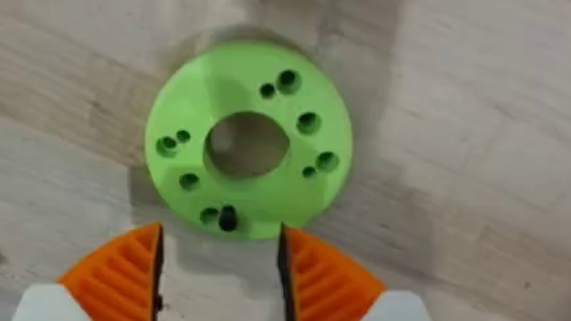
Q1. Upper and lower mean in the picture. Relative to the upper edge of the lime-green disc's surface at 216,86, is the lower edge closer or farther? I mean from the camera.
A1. Farther.

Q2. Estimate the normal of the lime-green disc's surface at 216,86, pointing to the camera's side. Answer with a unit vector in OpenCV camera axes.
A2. x=0.06, y=0.34, z=-0.94

